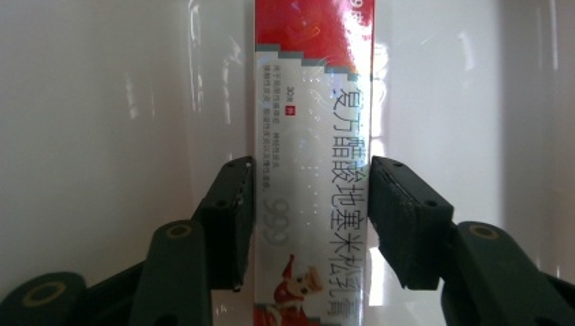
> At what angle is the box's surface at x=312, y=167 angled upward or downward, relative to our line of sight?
2 degrees down
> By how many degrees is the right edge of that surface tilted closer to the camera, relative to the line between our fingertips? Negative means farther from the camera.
4
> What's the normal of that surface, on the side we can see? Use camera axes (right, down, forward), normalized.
[-0.06, 0.03, -1.00]
